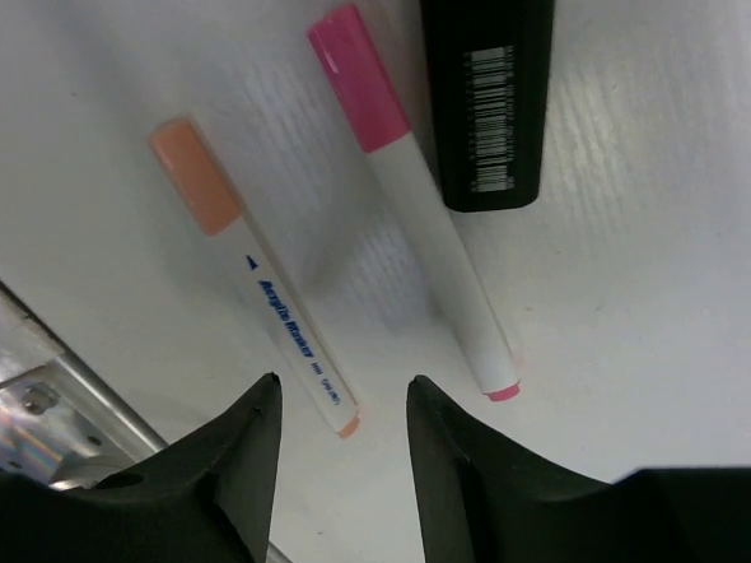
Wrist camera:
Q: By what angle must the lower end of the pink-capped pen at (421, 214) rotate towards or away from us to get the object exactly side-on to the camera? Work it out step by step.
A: Ends: lower (508, 398); upper (325, 15)
Axis, upper to lower (right, down, forward): (0.44, 0.77, 0.47)
Result: turn it 28° towards us
